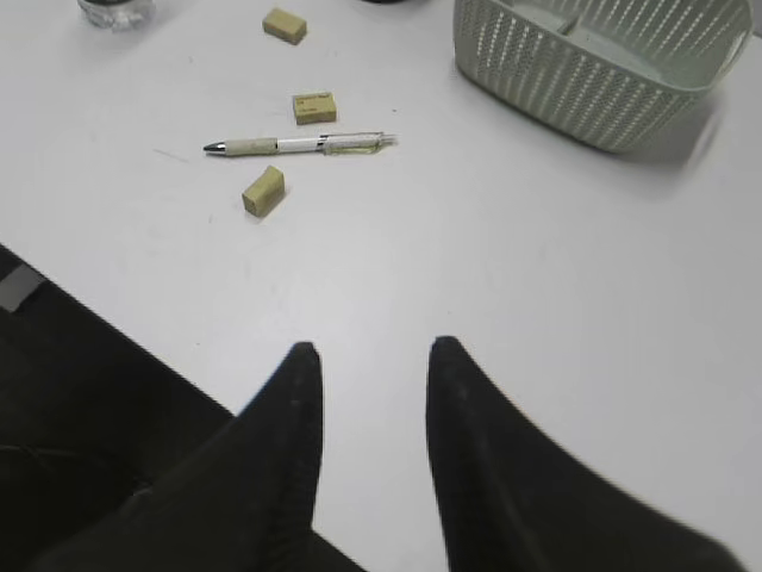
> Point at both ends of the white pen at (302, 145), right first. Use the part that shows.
(395, 141) and (204, 149)
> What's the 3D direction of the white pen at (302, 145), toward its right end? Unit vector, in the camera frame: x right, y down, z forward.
[0.98, -0.09, 0.17]
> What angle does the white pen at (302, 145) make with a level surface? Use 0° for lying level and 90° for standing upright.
2 degrees.
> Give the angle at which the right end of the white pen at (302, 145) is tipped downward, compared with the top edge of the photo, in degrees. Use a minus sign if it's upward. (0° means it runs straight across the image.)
-2
